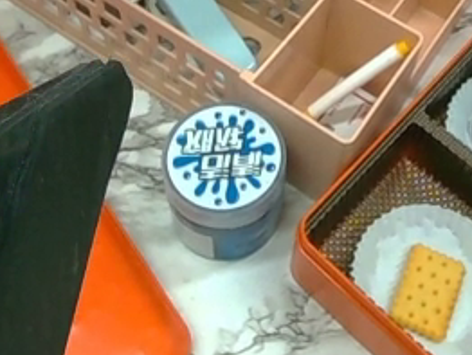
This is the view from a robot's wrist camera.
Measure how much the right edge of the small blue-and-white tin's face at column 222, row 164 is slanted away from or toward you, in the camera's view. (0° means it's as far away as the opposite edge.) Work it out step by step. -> Normal (right, down, forward): (-0.08, -0.40, -0.91)
Result: 6° toward me
